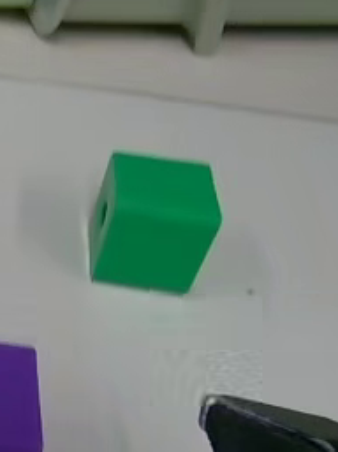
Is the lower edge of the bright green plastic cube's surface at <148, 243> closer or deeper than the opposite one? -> Deeper.
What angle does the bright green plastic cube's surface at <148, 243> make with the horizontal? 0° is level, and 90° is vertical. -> 89°.
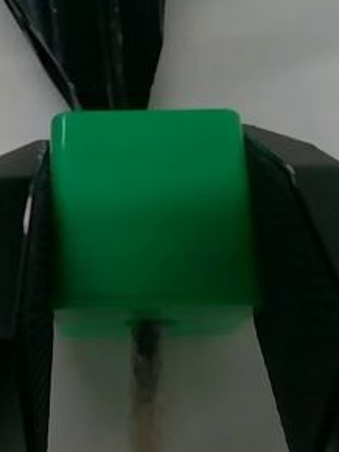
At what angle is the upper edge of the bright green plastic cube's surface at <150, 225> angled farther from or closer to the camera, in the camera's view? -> 12° farther.
